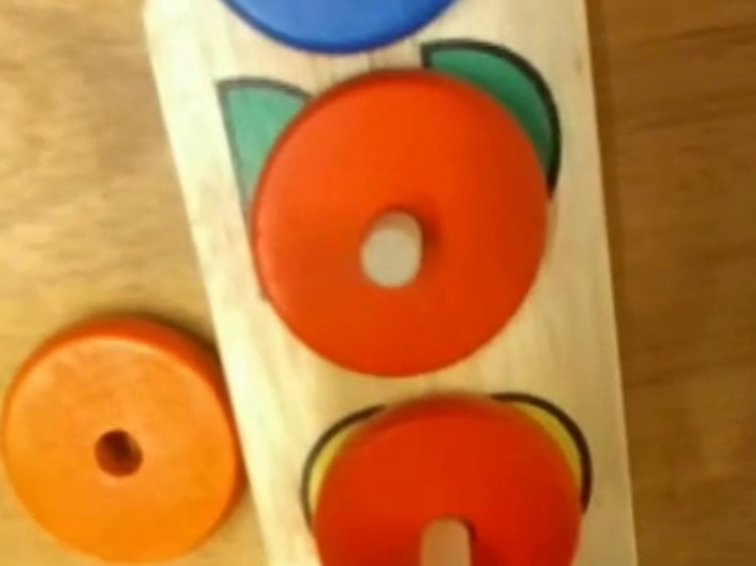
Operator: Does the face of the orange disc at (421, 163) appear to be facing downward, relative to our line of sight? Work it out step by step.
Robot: Normal (right, down, forward): (0.01, 0.26, -0.96)
Result: yes
